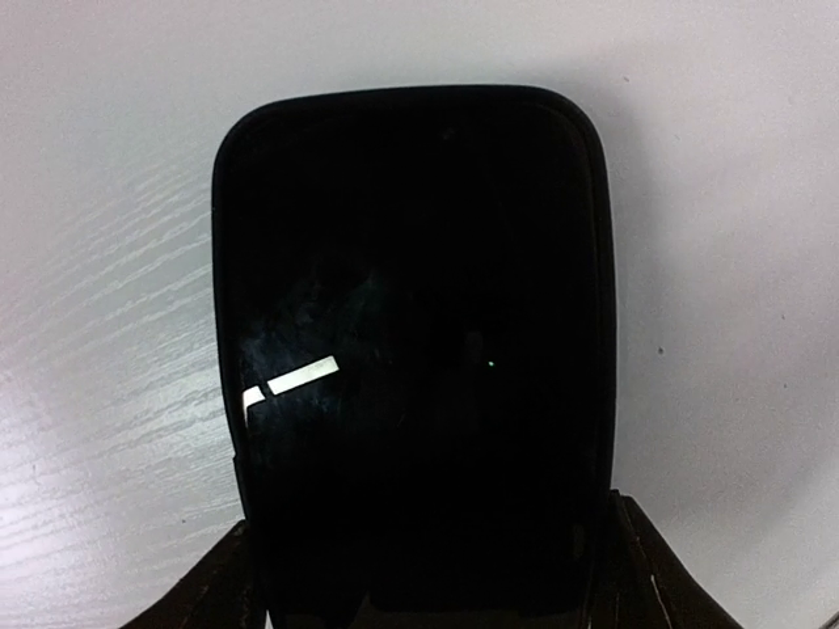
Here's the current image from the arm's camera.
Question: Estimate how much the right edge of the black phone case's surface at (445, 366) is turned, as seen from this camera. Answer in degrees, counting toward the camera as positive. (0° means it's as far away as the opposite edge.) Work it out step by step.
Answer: Normal (right, down, forward): (0.01, 0.06, -1.00)
Result: -4

